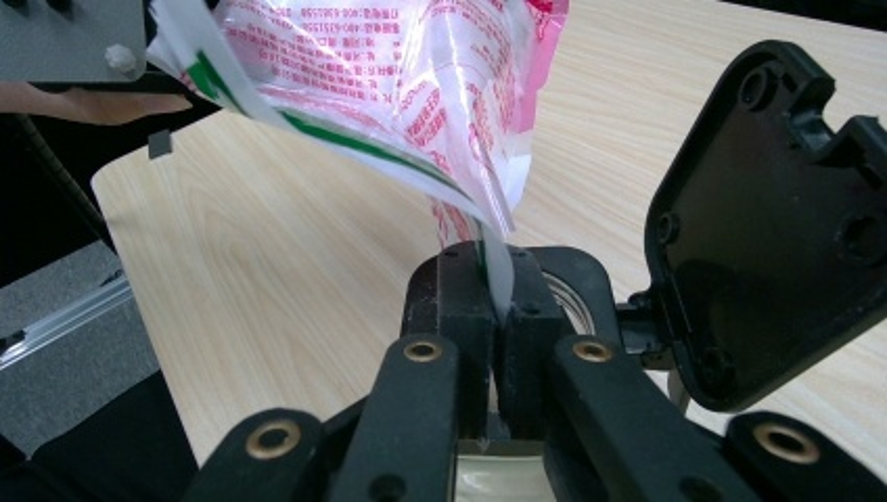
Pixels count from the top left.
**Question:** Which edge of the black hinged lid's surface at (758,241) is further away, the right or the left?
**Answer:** Left

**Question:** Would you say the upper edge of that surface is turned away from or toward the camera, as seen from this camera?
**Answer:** Away

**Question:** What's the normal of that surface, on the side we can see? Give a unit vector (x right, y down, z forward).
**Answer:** [-1.00, -0.09, 0.02]

